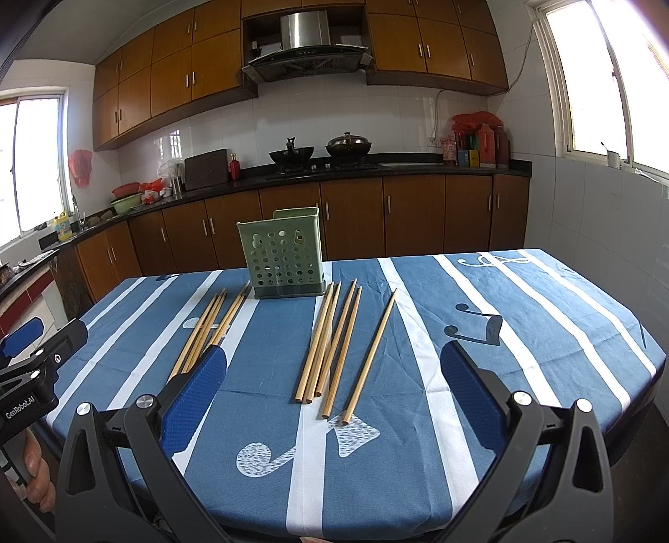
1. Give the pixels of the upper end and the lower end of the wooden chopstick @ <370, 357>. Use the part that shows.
<394, 288> and <343, 424>
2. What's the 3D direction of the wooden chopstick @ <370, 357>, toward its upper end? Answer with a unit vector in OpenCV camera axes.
[0.35, -0.41, 0.84]
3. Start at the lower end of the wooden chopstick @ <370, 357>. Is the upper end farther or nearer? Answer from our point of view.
Farther.
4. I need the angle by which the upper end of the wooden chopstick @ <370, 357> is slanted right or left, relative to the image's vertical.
Right by 21°.
